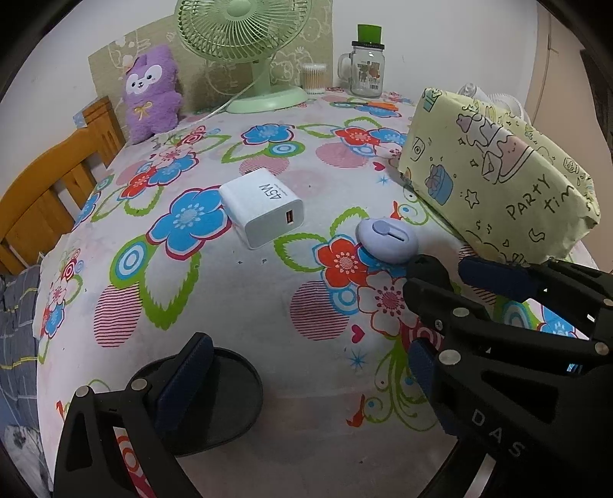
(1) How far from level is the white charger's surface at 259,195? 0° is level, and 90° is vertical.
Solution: 2 degrees
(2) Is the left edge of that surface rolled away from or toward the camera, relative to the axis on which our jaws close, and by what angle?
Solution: Away from the camera by 3 degrees
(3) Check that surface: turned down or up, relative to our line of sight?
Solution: Up
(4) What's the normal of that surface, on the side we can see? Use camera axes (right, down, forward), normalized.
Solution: x=-0.05, y=-0.61, z=-0.79
